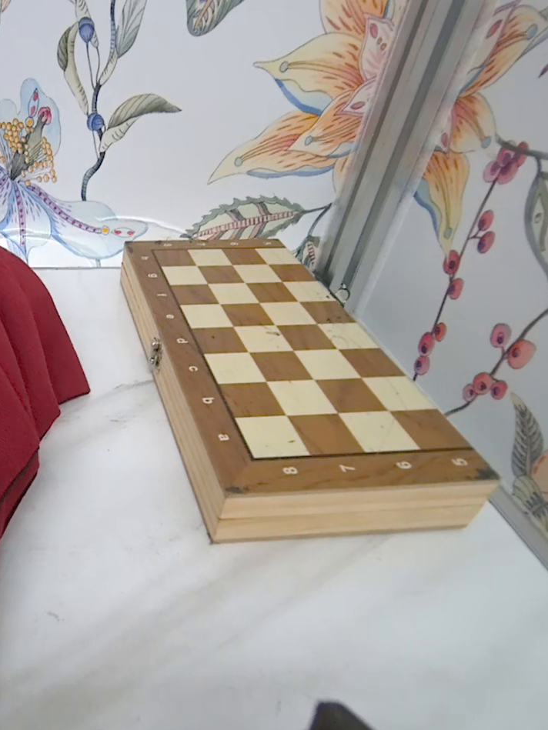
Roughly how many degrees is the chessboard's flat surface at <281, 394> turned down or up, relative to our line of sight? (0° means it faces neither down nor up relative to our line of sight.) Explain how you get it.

Normal (right, down, forward): x=0.25, y=-0.82, z=-0.52
Result: 55 deg up

